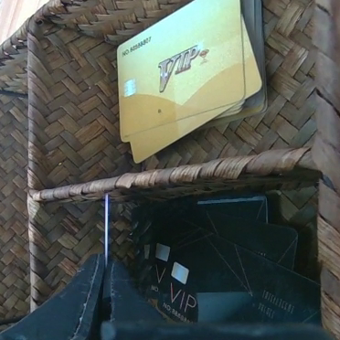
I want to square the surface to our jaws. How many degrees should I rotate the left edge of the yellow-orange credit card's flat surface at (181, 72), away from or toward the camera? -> turn it toward the camera by 51°
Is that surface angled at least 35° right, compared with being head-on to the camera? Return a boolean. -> false
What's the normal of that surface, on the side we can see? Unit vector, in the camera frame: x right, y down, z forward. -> [-0.70, -0.04, -0.71]
